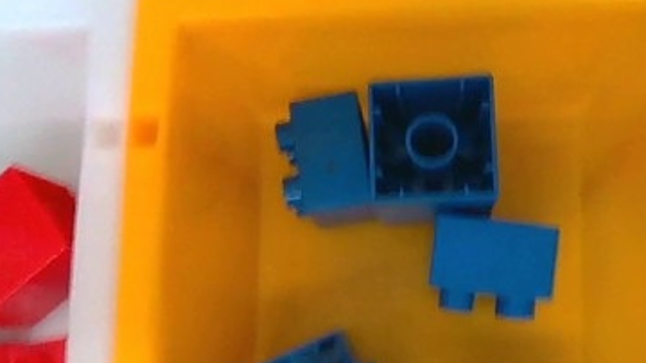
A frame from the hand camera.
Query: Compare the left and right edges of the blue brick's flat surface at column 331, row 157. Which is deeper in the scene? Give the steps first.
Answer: Normal (right, down, forward): [-0.31, -0.16, -0.94]
Result: The left edge.
